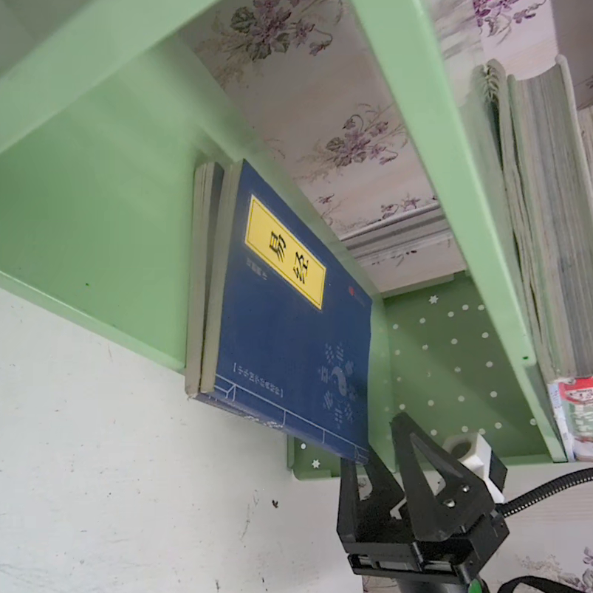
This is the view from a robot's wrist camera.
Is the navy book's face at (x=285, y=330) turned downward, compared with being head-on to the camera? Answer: No.
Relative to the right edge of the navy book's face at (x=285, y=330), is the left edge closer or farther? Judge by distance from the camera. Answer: Closer.
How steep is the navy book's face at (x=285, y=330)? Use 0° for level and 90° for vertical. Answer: 4°.
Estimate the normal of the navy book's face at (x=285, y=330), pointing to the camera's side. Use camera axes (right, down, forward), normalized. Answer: (0.87, -0.18, -0.47)
